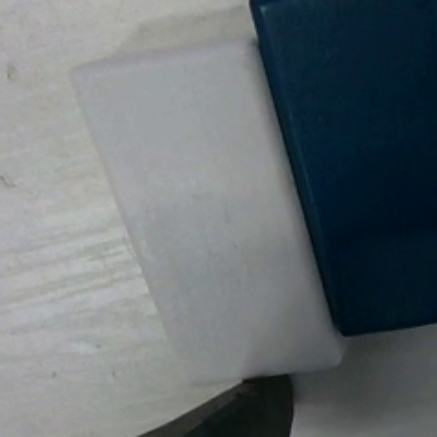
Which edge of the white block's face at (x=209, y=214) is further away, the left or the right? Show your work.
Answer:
Normal (right, down, forward): (-0.32, 0.33, -0.89)
Result: the left edge
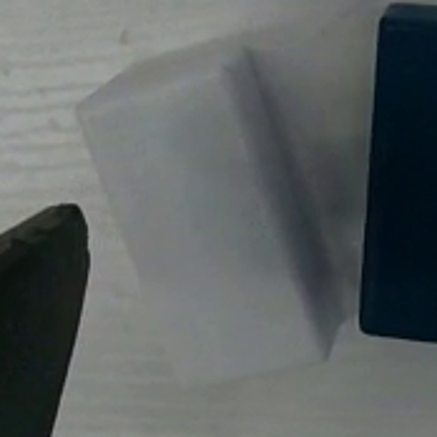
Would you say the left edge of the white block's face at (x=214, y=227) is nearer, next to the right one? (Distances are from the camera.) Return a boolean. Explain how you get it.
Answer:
Normal (right, down, forward): (-0.21, 0.37, -0.90)
Result: false
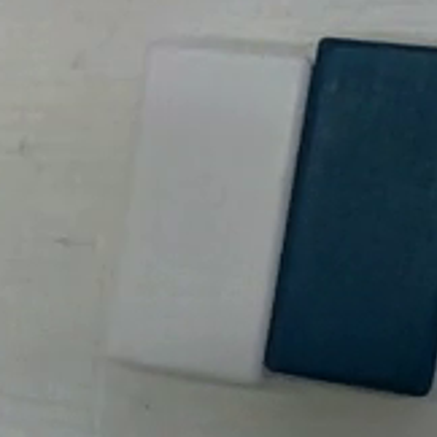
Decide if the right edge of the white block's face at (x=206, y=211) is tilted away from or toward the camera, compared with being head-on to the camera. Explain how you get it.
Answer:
Normal (right, down, forward): (-0.17, -0.08, -0.98)
Result: toward the camera
